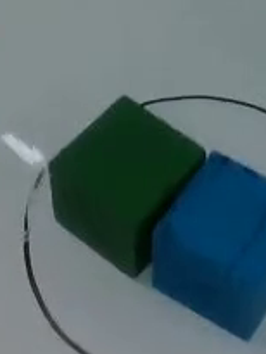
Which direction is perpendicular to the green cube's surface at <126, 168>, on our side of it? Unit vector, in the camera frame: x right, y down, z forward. (-0.02, -0.53, -0.85)
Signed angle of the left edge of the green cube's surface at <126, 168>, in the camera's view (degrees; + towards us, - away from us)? -2
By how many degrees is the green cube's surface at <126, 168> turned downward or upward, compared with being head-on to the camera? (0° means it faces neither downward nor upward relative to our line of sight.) 33 deg upward
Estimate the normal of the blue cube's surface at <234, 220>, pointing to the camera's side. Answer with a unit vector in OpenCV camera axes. (0.02, -0.53, -0.85)
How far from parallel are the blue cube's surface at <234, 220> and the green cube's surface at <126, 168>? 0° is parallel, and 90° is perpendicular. 2 deg
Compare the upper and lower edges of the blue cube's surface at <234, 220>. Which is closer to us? The lower edge
